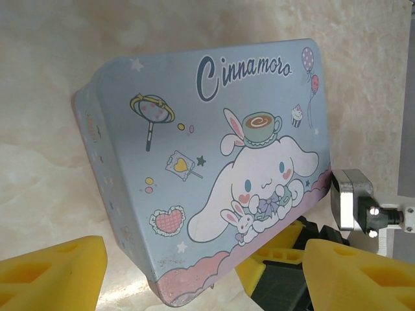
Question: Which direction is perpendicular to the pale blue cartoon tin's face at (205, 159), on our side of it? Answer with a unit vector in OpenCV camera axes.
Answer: [0.60, 0.07, -0.79]

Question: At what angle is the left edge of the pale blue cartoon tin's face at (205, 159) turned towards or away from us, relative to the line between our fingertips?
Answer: 36 deg towards us

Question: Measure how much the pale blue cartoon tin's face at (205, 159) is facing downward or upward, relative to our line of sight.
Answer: 6 deg downward

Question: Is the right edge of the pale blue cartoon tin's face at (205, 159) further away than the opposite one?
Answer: Yes

